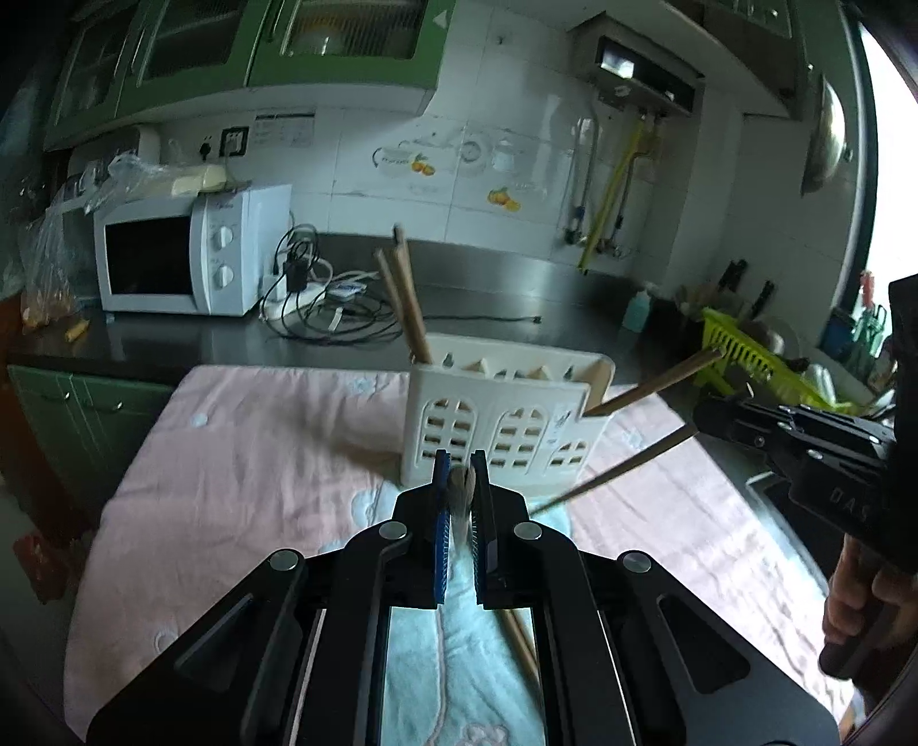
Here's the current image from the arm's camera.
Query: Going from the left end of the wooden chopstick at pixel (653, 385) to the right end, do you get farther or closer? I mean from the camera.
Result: Closer
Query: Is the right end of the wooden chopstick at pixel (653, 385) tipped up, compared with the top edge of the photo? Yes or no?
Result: Yes
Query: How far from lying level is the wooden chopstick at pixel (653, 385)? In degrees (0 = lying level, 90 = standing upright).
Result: 54 degrees
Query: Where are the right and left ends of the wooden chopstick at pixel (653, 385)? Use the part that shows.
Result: (720, 349) and (584, 418)
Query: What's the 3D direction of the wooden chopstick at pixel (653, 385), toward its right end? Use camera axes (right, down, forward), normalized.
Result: (0.60, -0.42, -0.68)
